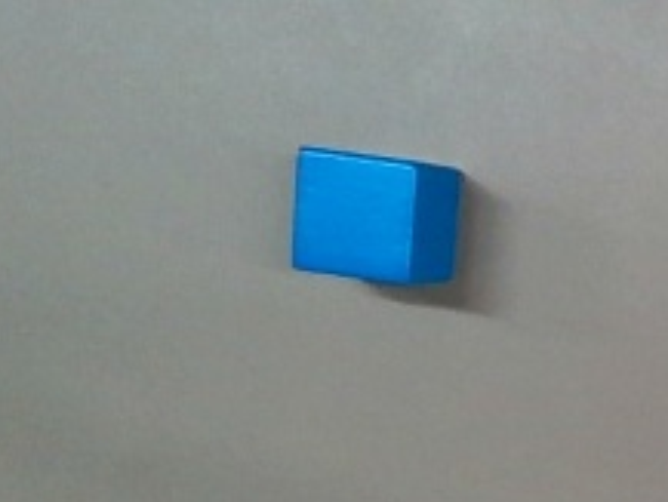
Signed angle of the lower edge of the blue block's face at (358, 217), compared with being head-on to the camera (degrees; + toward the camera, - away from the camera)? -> 0
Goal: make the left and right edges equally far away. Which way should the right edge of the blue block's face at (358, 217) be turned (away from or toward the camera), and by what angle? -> Turn it away from the camera by 23°.
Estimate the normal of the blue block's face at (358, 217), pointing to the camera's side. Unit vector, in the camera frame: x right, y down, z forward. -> x=-0.41, y=0.03, z=-0.91
